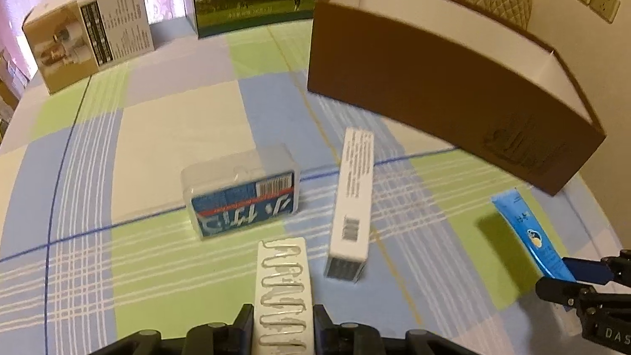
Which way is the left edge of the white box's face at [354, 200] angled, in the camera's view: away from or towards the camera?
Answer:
towards
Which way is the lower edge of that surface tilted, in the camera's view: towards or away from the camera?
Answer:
towards
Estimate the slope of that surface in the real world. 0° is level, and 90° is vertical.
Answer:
1 degree
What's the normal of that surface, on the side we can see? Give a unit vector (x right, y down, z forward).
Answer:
x=0.09, y=-0.64, z=-0.76
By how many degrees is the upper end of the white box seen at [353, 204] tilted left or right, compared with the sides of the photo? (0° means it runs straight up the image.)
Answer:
6 degrees right
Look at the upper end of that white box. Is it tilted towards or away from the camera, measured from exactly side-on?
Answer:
away
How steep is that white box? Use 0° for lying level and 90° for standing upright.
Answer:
0 degrees
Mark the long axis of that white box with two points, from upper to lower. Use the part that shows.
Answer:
[360, 129] and [343, 279]
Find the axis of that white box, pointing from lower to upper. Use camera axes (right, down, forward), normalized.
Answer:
x=0.16, y=-0.75, z=0.64
